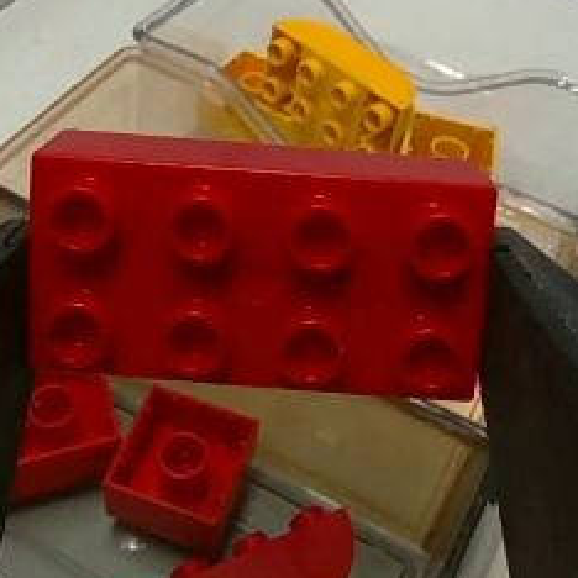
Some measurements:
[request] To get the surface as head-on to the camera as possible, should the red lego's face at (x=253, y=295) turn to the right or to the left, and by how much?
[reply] turn it right by 6 deg
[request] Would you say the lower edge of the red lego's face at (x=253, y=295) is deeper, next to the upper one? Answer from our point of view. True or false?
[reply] true
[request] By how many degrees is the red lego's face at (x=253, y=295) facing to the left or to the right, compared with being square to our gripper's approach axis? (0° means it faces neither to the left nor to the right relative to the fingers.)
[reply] left by 3 deg
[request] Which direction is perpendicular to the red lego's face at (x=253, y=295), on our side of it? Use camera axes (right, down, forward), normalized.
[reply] [-0.06, 0.25, -0.97]
